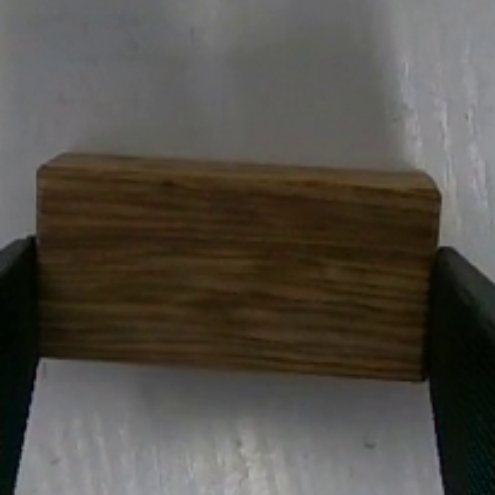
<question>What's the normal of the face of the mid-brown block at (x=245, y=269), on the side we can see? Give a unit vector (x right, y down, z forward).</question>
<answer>x=-0.04, y=0.23, z=-0.97</answer>
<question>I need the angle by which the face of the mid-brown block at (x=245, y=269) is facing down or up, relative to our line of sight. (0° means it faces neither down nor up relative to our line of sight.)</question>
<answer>down by 15°</answer>
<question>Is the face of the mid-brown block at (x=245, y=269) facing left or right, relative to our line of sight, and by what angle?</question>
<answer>left by 2°</answer>
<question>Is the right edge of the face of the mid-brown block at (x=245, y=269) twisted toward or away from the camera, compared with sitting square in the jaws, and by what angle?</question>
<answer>0°</answer>
